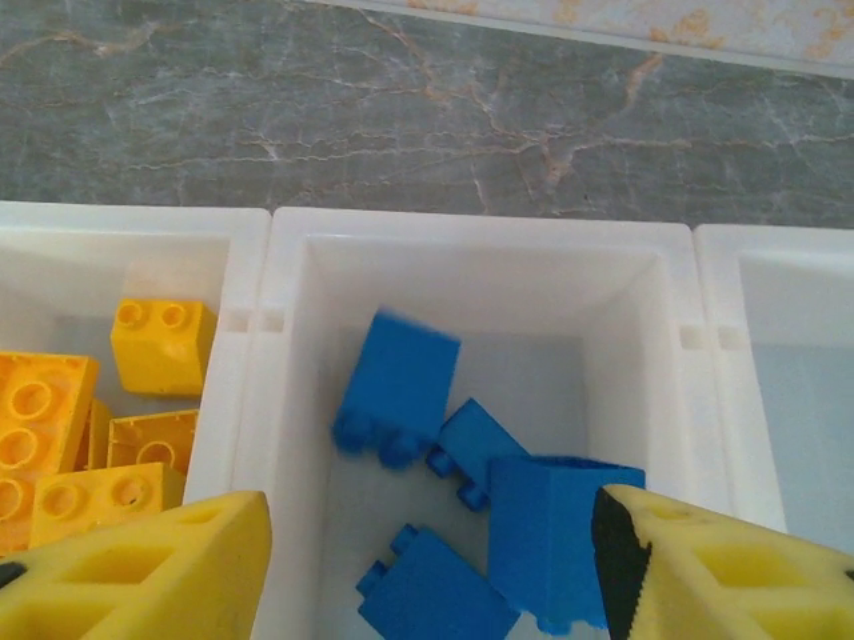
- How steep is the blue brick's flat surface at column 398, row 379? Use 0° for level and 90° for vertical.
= 5 degrees
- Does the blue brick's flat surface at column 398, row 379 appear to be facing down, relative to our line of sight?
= no
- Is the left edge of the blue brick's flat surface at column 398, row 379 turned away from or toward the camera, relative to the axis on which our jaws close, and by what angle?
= 5 degrees toward the camera
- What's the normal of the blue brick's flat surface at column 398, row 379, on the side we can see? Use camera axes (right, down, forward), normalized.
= x=0.07, y=-0.44, z=-0.90
